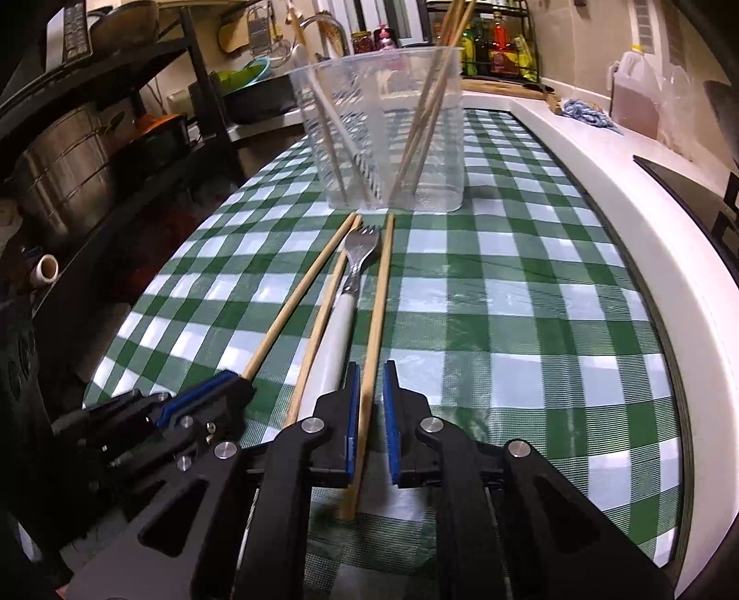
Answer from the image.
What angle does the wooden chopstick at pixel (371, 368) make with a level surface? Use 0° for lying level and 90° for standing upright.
1°

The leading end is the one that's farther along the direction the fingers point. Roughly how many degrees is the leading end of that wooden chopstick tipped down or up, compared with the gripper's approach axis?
35° up

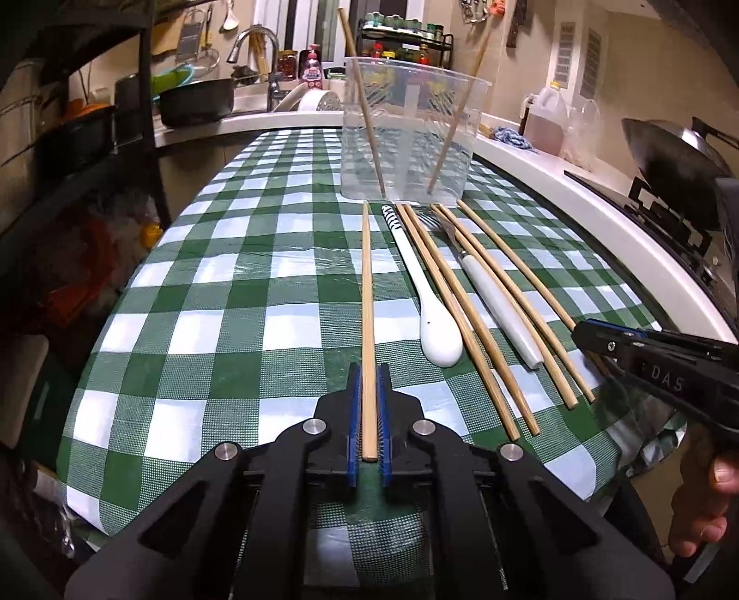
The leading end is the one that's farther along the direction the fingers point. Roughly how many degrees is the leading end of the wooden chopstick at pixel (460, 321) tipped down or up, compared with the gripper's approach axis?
28° up

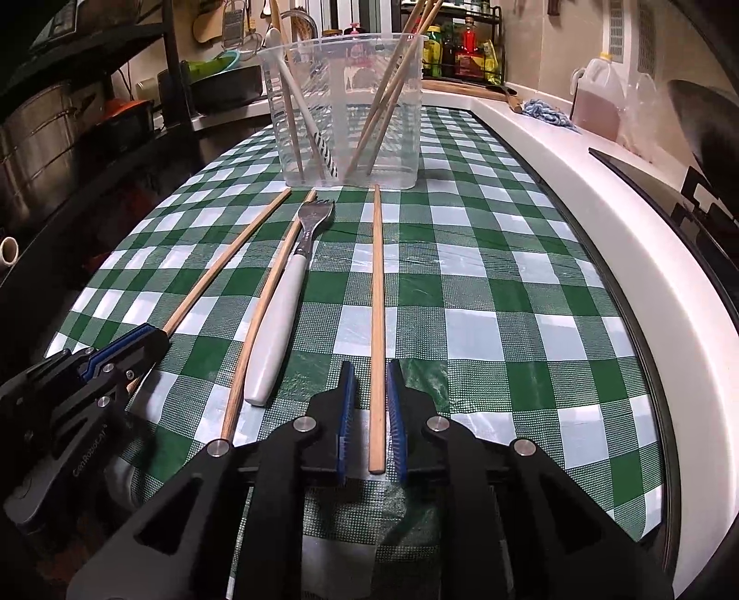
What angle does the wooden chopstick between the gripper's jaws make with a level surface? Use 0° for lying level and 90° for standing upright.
1°

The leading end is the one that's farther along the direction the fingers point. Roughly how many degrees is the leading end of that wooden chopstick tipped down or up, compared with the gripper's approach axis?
33° up

